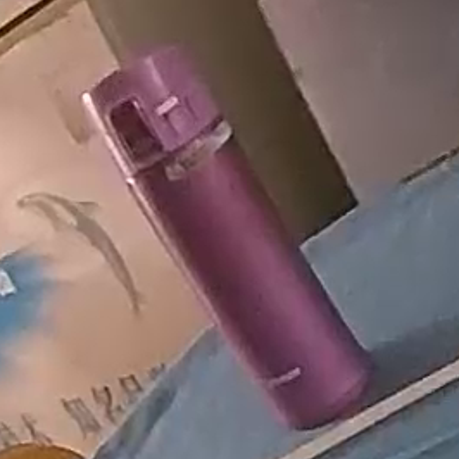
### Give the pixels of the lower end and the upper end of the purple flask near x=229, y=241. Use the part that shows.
x=339, y=419 and x=131, y=59

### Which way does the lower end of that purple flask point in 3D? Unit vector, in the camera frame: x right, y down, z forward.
x=0.50, y=0.81, z=0.31

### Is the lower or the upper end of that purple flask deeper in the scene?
The lower end.

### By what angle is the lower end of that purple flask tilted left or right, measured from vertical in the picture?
30 degrees right.

